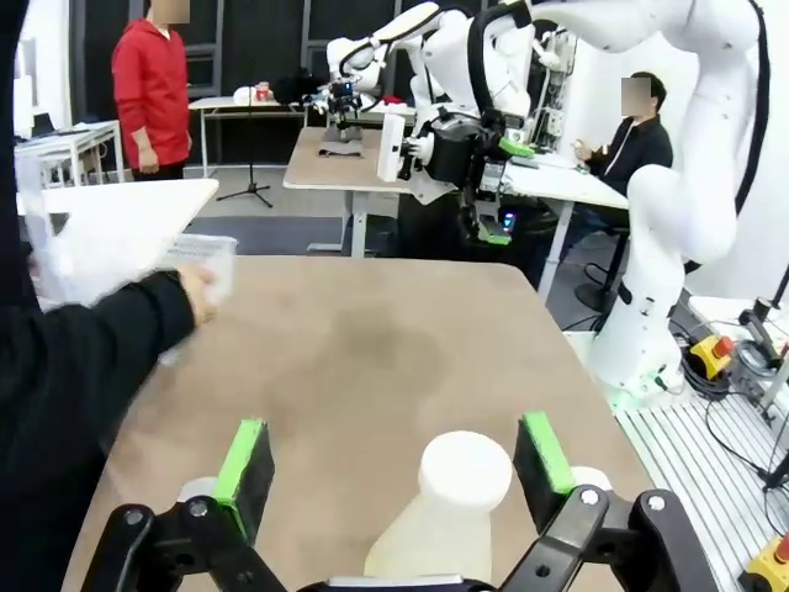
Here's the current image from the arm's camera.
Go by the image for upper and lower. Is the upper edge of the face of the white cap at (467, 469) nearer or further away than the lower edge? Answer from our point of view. further away
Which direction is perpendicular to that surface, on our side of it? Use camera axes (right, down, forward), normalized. (0.04, -0.88, -0.47)
